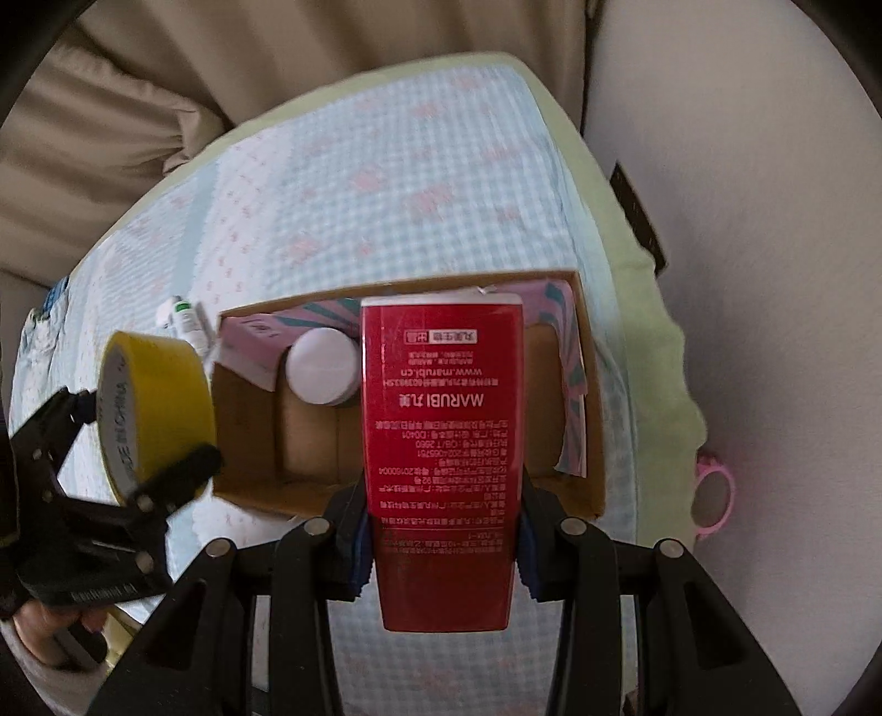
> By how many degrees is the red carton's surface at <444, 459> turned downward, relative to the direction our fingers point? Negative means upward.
-13
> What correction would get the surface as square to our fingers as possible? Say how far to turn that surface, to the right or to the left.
turn it right by 2°
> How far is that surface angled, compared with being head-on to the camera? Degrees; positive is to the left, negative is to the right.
1
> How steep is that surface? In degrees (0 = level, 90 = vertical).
14°
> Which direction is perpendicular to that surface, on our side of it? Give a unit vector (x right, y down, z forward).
(-0.03, -0.02, -1.00)
